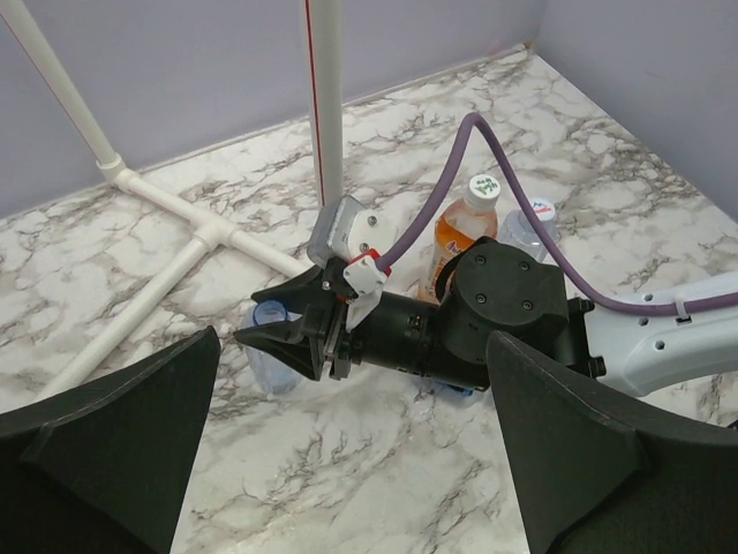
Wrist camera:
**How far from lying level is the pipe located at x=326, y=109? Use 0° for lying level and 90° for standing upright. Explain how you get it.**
Ends: upper x=323, y=0; lower x=328, y=204
Axis, lower to upper (right, down, forward): x=0.06, y=-0.52, z=-0.85
Up: x=0.05, y=-0.52, z=-0.85
Result: 89 deg.

